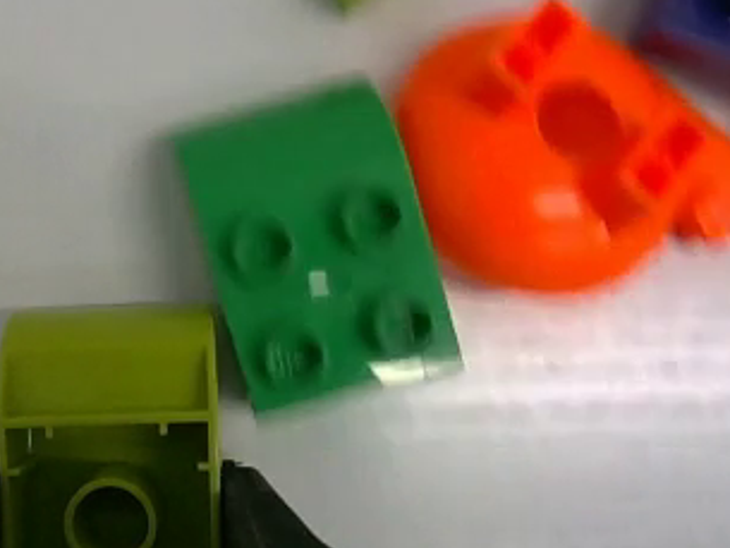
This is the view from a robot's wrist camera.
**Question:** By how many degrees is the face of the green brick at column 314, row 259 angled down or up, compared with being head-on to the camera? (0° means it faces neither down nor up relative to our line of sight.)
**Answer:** Up by 8°.

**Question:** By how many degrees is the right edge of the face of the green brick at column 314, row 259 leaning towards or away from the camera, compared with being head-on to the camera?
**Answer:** Away by 8°.

